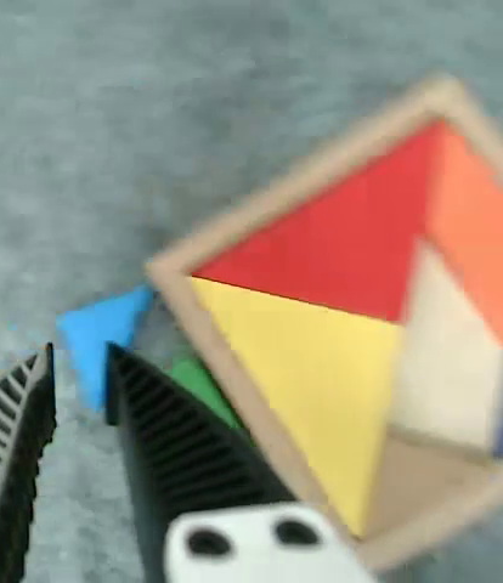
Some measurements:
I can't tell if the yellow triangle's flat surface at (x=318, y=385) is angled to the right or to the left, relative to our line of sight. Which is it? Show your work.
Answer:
Normal (right, down, forward): [0.13, -0.06, -0.99]
Result: To the right
